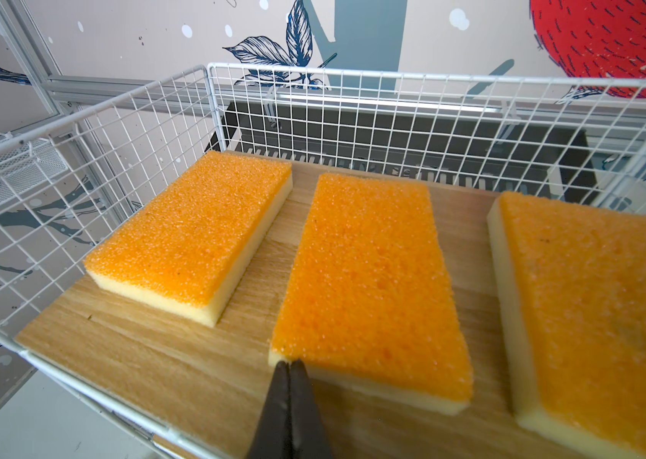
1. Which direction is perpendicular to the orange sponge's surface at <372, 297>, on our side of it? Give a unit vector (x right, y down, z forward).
(0.05, -0.74, -0.67)
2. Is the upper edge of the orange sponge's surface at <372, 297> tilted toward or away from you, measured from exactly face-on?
away
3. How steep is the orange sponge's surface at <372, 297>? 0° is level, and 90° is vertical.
0 deg
